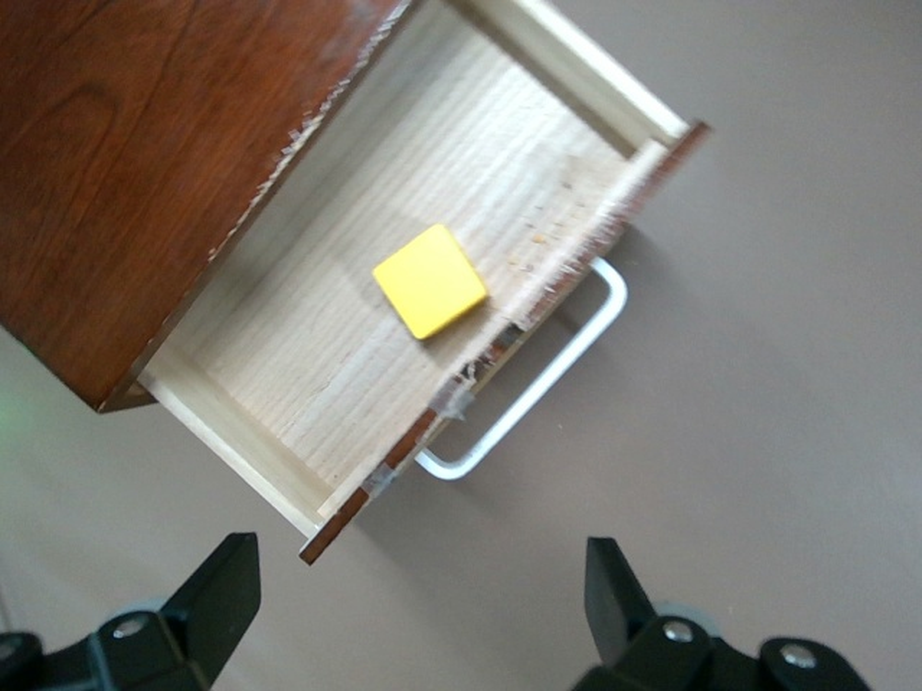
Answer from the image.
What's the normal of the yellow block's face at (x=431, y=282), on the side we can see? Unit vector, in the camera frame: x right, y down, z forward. (-0.13, 0.08, -0.99)
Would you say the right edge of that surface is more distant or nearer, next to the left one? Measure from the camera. nearer
